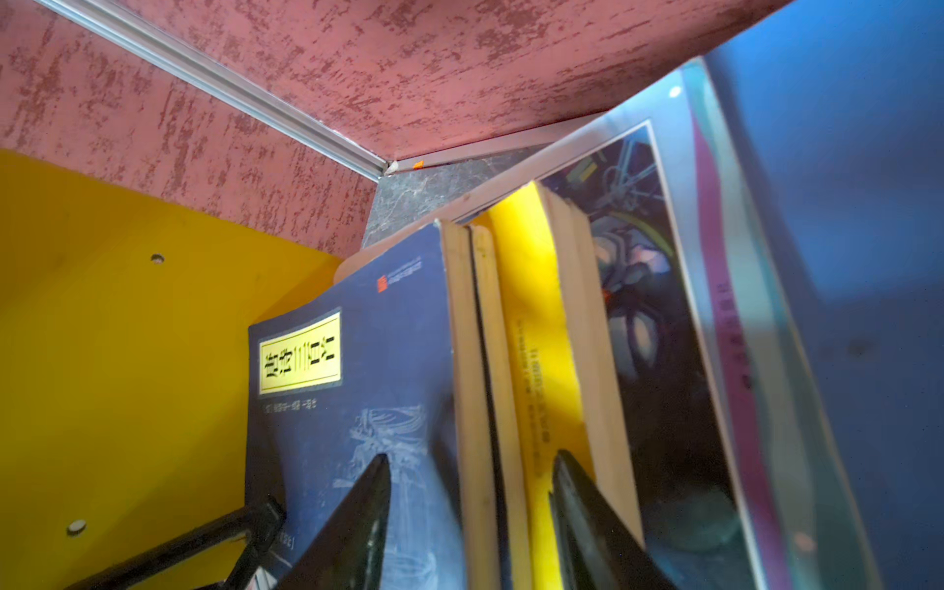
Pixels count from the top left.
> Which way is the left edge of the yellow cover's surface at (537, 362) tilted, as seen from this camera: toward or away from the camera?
Away.
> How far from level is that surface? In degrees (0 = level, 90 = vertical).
4°.
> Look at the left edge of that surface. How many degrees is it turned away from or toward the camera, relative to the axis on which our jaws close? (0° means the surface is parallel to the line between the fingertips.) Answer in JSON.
{"direction": "away", "degrees": 41}
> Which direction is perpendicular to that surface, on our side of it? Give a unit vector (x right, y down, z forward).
(-0.64, -0.15, -0.76)
